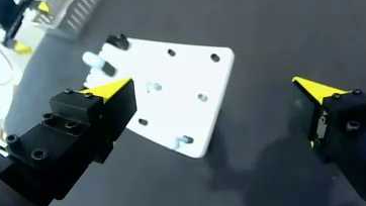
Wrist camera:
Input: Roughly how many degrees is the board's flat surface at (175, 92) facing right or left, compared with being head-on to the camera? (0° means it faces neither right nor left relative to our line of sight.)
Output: left by 34°
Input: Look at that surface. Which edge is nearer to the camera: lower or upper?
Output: lower
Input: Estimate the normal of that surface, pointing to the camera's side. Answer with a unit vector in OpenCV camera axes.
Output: [-0.50, -0.30, -0.82]
